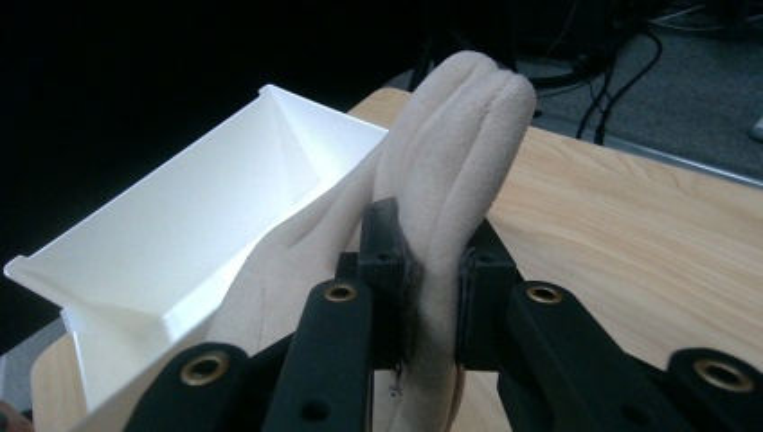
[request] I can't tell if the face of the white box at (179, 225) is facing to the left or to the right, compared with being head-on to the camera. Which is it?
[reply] Right
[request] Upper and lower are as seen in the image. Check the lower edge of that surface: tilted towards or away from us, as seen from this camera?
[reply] Away
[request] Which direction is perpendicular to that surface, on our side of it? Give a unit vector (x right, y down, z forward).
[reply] x=0.63, y=0.36, z=-0.68
